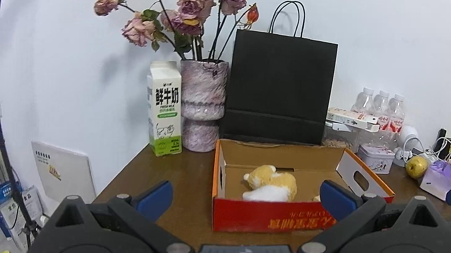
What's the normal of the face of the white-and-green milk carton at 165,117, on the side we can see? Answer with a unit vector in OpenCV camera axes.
x=0.49, y=0.31, z=-0.81
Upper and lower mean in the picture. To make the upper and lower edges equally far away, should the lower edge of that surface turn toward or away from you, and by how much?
Turn it 17° toward me.
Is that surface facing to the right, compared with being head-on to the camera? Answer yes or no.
Yes.
